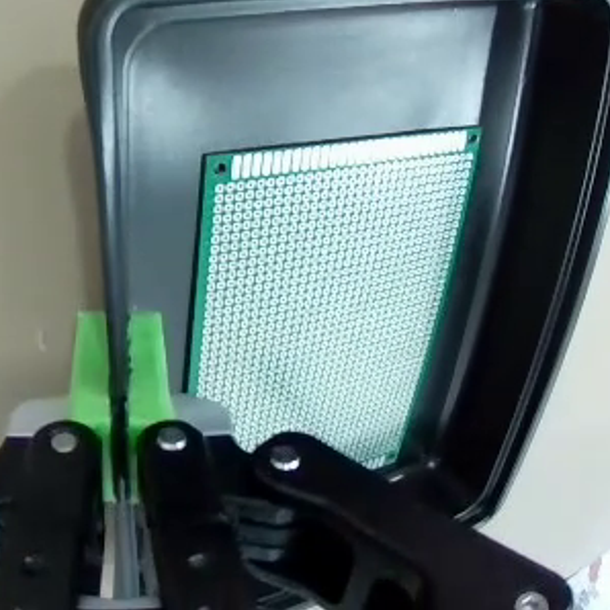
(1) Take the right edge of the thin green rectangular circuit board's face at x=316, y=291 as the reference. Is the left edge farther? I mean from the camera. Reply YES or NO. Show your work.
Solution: Normal (right, down, forward): x=0.45, y=0.54, z=-0.71
Result: NO
